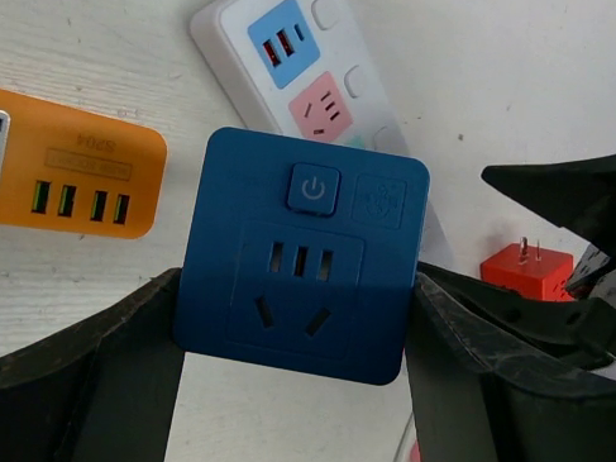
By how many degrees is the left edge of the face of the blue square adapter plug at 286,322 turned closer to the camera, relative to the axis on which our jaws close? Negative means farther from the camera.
1

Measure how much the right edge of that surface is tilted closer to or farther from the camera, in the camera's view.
3 deg closer to the camera

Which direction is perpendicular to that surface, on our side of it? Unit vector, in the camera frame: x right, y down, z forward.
[-0.01, -0.10, -0.99]

